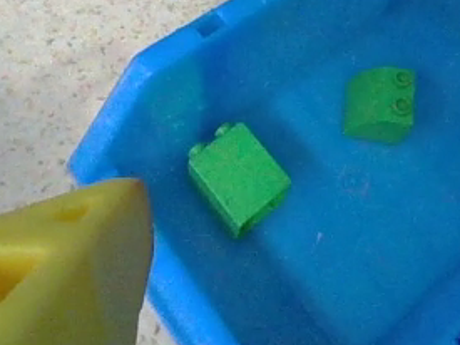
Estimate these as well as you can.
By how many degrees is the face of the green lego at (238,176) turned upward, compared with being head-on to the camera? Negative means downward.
19
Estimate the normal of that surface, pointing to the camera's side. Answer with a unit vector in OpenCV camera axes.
x=0.09, y=-0.33, z=-0.94
